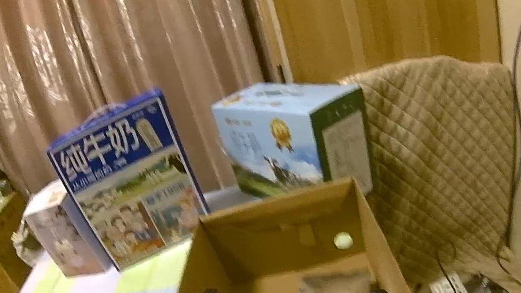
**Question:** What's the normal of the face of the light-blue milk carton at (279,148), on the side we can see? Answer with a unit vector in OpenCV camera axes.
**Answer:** x=-0.75, y=0.42, z=-0.51

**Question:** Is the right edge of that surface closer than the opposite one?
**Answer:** yep

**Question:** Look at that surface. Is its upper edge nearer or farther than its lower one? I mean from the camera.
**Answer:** nearer

